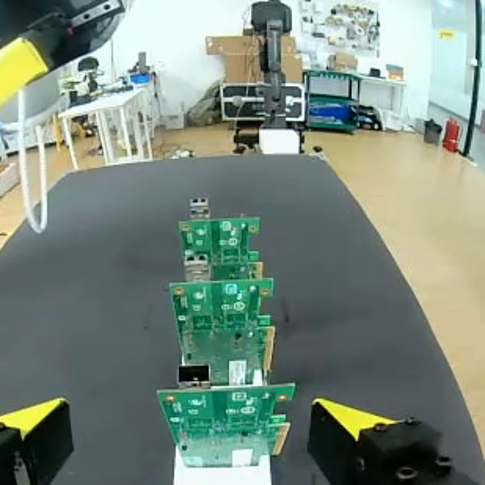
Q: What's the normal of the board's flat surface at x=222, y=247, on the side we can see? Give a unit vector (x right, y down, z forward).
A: (0.06, 0.55, -0.83)
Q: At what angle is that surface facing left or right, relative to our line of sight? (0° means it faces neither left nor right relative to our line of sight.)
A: Right by 1 degree
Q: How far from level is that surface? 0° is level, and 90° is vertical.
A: 90 degrees
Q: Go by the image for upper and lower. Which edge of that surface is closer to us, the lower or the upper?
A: The upper edge
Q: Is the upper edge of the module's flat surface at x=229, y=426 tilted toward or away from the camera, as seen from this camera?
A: Toward the camera
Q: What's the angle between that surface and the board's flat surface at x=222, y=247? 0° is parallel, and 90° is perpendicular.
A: 2 degrees
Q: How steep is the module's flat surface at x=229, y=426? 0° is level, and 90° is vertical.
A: 89 degrees
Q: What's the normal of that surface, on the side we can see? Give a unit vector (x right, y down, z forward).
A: (0.08, 0.57, -0.82)
